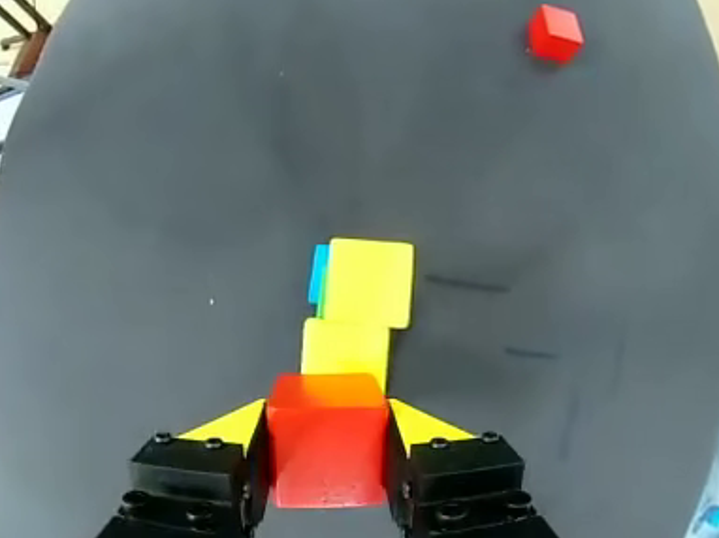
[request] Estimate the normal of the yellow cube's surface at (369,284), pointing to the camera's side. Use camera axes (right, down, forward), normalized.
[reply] (0.07, -0.07, -1.00)
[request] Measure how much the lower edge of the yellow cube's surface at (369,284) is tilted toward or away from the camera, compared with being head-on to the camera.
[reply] 2° toward
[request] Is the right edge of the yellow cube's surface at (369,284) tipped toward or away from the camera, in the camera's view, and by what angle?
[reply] 5° away
